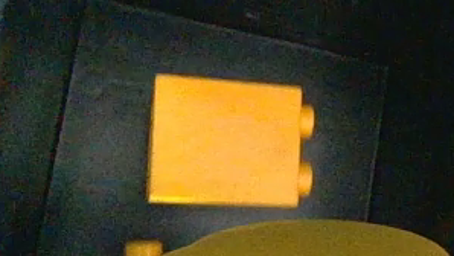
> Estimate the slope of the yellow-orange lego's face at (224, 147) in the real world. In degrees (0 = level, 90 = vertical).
2°
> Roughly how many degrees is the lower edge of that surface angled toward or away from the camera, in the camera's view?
7° toward the camera
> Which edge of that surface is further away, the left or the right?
The right edge
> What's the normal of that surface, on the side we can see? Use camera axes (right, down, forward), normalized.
x=0.15, y=-0.15, z=-0.98
